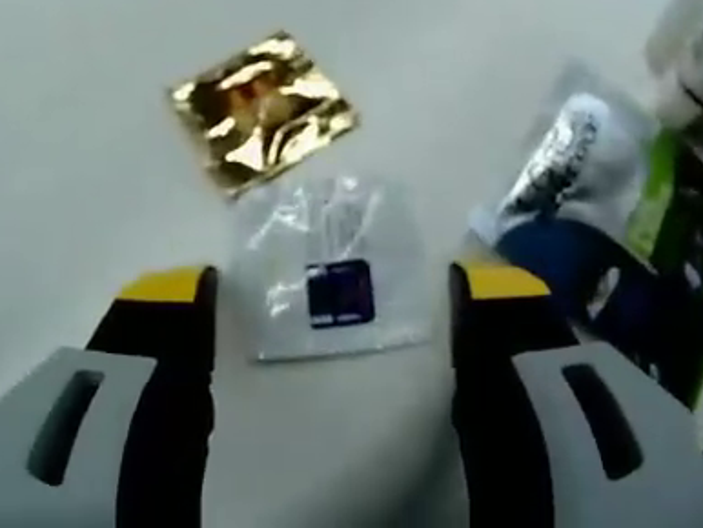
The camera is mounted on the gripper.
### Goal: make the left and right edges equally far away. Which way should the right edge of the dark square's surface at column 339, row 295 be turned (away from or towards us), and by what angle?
turn it 1° towards us

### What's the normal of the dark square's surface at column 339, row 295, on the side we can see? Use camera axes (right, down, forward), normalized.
[0.05, -0.19, -0.98]

